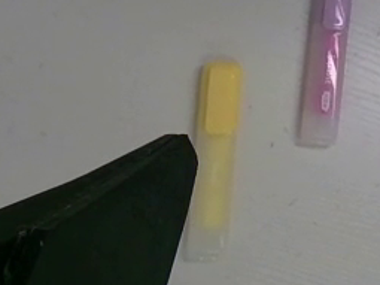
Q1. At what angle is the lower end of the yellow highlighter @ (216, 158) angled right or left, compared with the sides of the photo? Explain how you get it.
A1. Ends: lower (206, 260); upper (225, 61)
Result: 6 deg left

